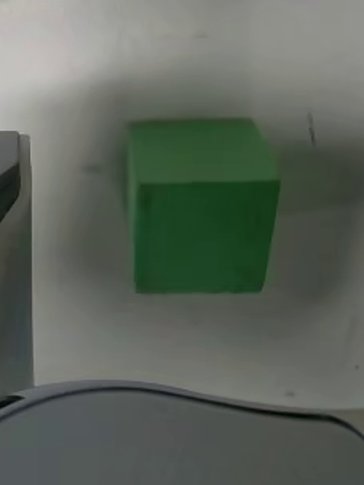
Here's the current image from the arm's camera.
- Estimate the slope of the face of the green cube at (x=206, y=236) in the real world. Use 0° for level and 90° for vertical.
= 4°
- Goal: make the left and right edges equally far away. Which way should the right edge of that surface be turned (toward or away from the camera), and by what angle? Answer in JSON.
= {"turn": "toward", "degrees": 10}
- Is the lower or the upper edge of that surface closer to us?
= upper
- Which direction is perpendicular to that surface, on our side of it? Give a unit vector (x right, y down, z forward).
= [0.12, 0.53, -0.84]
